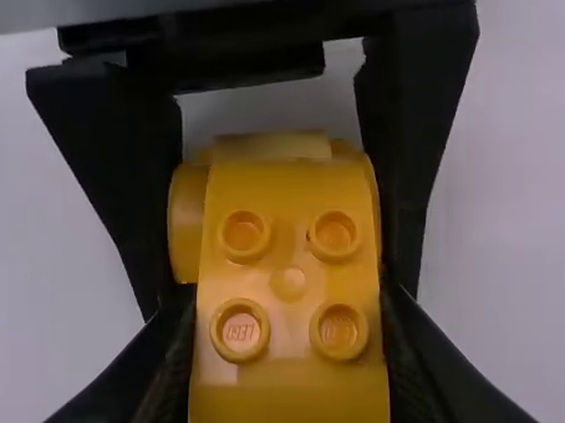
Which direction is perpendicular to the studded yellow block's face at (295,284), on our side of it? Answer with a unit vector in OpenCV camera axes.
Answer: (0.00, -0.42, -0.91)
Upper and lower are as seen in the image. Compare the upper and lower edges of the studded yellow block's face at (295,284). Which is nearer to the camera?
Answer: The lower edge.
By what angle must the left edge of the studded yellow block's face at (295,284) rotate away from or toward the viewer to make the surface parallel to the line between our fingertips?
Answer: Turn it away from the viewer by 2°.
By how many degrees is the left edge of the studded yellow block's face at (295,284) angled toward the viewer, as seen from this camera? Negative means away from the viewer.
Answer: 2
